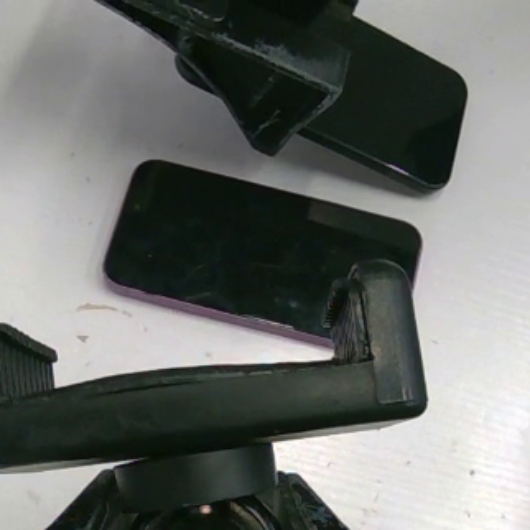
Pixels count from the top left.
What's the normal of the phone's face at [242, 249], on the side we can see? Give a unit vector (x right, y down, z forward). [0.08, -0.42, -0.90]
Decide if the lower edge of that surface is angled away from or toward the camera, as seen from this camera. toward
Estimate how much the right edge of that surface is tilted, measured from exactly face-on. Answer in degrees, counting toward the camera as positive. -3
